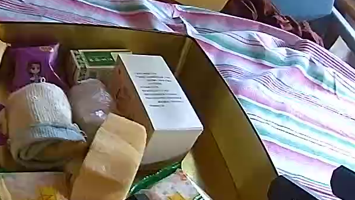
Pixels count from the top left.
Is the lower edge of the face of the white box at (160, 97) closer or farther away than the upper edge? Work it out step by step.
Normal (right, down, forward): x=0.38, y=-0.73, z=-0.57
Result: Closer.
